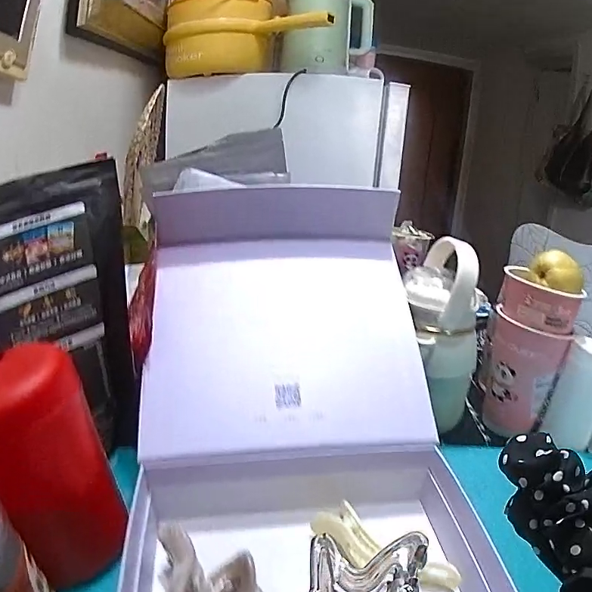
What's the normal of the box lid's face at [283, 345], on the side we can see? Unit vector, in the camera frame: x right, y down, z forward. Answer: x=0.07, y=-0.65, z=-0.75
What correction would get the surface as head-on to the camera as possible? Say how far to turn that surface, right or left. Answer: Turn it 3° left
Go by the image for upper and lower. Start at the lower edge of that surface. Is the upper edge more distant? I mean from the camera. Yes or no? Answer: Yes
